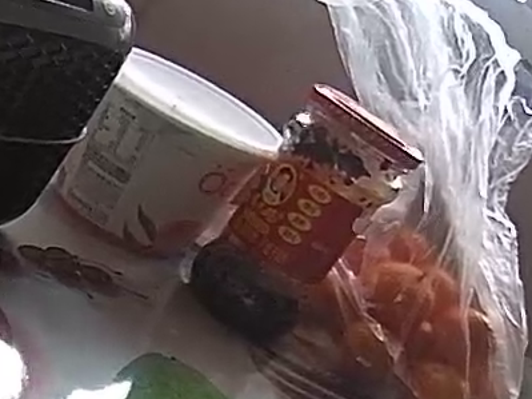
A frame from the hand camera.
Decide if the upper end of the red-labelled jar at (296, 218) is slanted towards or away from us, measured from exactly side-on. Towards us
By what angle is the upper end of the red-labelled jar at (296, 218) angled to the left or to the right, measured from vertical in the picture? 36° to the right
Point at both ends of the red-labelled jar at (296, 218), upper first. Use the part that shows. (373, 115) and (220, 322)
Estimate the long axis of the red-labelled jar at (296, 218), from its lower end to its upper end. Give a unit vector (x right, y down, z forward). x=0.55, y=-0.80, z=-0.25
